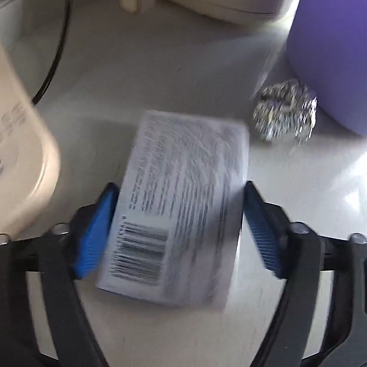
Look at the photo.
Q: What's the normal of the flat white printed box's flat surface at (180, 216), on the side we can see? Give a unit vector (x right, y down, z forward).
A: x=0.07, y=-0.28, z=-0.96
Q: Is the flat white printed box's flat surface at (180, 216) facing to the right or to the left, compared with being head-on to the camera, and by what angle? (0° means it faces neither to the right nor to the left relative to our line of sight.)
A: 3 degrees right
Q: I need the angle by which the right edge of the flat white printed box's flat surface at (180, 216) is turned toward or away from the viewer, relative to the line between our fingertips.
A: 2 degrees away
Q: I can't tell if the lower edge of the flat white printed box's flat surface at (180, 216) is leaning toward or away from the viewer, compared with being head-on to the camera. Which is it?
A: Toward
